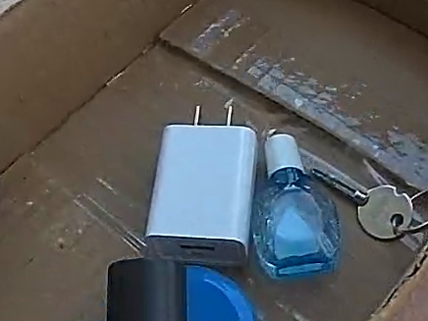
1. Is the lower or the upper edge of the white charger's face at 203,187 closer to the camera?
Lower
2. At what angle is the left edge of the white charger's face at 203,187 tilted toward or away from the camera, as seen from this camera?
5 degrees away
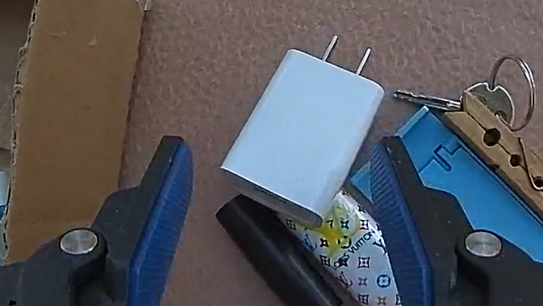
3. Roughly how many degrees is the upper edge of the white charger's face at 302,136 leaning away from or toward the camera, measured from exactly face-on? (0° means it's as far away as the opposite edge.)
20 degrees away
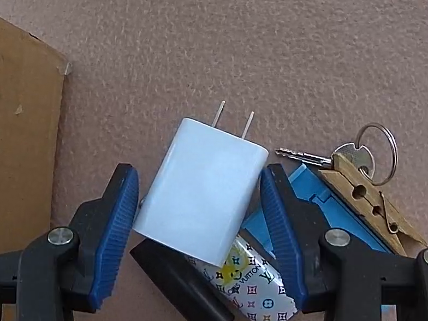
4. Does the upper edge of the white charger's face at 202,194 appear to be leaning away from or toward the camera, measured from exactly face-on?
Away
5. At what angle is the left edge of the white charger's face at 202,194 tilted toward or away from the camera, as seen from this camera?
1 degree toward
